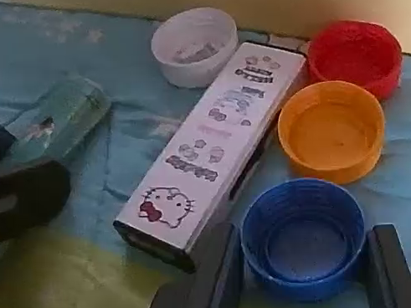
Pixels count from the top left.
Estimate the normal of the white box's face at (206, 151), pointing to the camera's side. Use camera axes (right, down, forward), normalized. [-0.22, -0.60, -0.77]
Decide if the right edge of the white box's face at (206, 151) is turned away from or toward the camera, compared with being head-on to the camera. toward
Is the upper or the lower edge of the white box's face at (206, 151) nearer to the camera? lower
